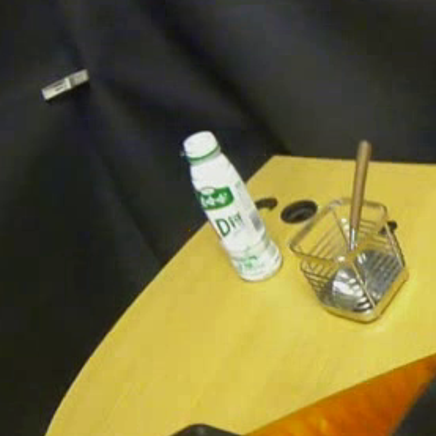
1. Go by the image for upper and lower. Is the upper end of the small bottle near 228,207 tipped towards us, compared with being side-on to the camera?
yes
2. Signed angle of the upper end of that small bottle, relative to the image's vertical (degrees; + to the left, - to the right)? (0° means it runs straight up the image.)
26
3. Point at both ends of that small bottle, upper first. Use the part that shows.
197,133 and 267,278
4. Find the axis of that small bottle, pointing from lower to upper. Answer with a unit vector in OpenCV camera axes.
(-0.40, -0.84, -0.35)
